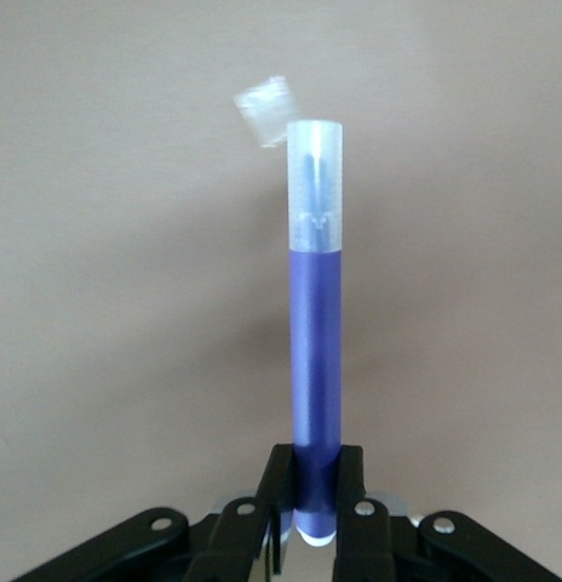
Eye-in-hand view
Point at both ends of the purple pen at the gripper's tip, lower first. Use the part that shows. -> (319, 545) and (315, 120)
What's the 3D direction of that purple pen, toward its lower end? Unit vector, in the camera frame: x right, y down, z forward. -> (0.02, 0.98, 0.19)
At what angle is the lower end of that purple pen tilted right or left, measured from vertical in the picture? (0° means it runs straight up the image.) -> Right by 1°.
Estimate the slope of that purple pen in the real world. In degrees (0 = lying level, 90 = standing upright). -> 5°.
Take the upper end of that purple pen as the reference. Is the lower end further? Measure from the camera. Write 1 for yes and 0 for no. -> 1
